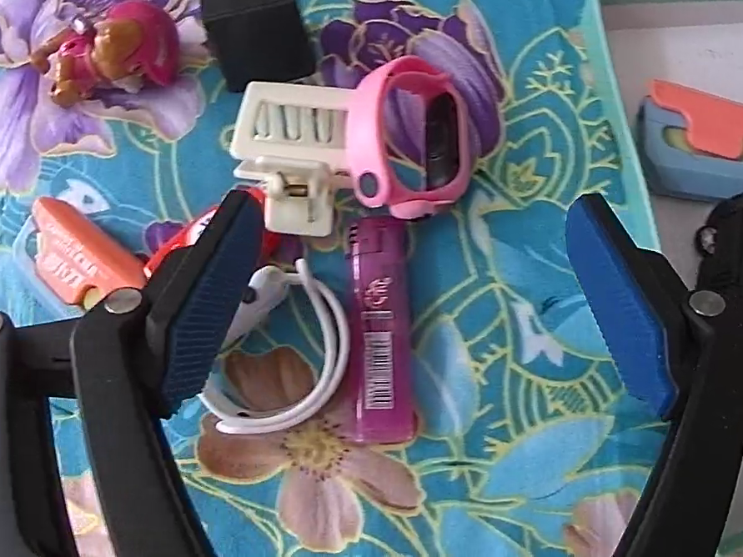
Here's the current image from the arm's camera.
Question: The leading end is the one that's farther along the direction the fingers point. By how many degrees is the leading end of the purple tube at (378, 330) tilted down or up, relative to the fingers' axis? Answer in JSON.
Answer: {"direction": "up", "degrees": 38}

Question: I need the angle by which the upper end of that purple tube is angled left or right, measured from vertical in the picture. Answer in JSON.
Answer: {"direction": "left", "degrees": 2}

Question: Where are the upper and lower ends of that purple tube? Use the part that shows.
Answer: (375, 215) and (383, 443)

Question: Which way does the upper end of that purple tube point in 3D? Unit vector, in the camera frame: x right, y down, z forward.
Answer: (-0.02, -0.98, 0.21)

